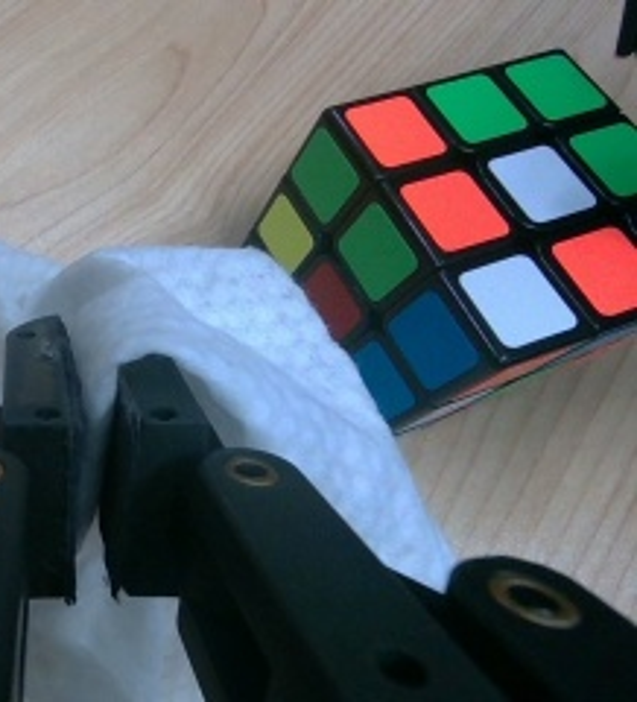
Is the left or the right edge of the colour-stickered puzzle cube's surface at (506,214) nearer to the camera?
The left edge
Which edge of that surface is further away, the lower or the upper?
The upper edge
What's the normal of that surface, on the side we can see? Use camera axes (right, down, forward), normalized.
(0.41, -0.40, -0.82)
